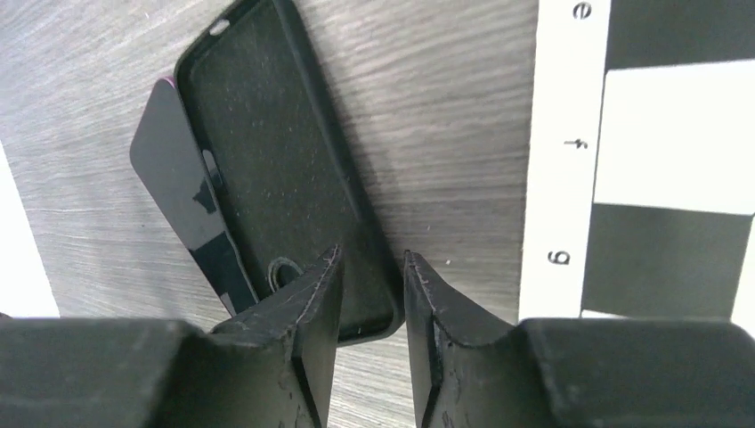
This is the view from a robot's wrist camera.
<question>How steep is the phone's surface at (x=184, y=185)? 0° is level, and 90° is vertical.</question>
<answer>1°.</answer>
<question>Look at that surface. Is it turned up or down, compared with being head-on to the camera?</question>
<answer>Down.</answer>
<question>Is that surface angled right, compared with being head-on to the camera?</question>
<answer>No.</answer>
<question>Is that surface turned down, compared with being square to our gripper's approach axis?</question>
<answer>No.</answer>
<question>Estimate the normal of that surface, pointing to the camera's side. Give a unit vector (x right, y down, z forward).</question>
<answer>x=-0.53, y=0.26, z=-0.81</answer>
